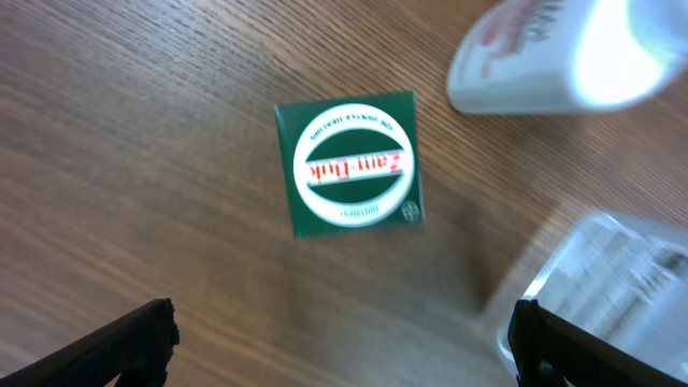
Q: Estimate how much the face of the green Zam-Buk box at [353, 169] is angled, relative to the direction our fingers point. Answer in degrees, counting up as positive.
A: 13
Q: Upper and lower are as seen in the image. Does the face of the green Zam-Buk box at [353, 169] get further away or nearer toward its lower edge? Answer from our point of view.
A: Further away.
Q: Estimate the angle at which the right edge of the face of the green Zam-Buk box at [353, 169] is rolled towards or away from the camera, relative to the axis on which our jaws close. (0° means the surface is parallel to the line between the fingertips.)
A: Away from the camera by 7°.
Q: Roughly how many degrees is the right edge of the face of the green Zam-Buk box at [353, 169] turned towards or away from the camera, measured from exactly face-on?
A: Away from the camera by 8°.
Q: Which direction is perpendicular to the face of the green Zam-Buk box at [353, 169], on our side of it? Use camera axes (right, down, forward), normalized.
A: (0.12, 0.22, -0.97)
